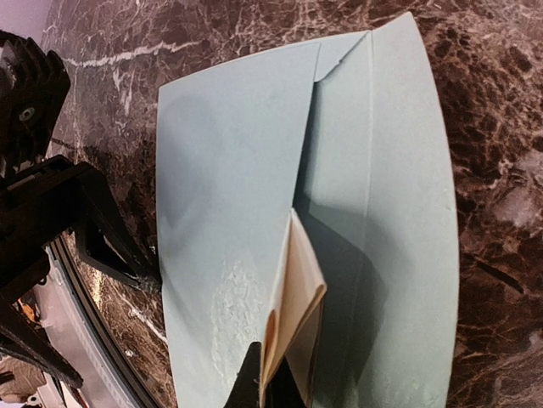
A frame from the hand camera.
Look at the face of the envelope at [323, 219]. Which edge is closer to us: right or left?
right
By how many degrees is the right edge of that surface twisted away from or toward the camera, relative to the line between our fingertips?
37° toward
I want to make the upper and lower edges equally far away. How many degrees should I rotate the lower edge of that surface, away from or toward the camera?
turn it 7° toward the camera
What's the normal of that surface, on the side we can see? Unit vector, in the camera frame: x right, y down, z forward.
x=-0.59, y=0.07, z=-0.80
